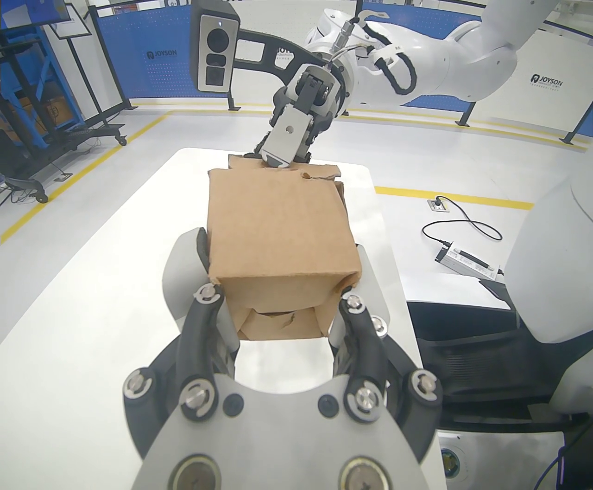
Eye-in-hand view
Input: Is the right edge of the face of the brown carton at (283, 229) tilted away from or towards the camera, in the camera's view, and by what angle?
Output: Away from the camera by 5 degrees
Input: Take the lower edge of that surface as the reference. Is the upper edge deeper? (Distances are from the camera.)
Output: Yes
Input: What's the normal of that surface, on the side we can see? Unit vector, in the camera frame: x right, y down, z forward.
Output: x=0.11, y=-0.58, z=-0.81
